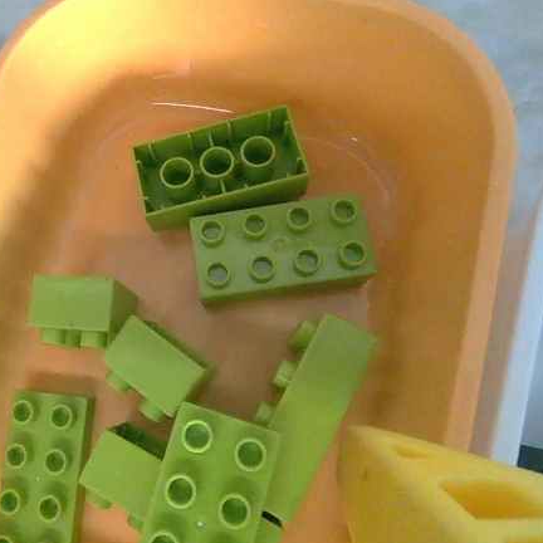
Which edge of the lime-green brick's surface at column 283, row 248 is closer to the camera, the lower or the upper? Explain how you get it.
Normal (right, down, forward): (0.06, -0.19, -0.98)
Result: the lower edge
